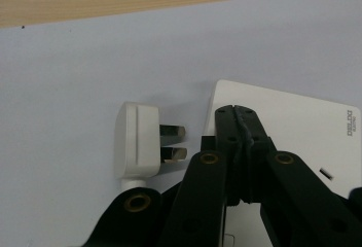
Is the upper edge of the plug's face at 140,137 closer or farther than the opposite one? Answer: Farther
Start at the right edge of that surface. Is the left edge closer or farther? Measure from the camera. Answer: Closer
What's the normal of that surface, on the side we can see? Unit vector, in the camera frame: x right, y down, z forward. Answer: (0.38, -0.27, -0.89)
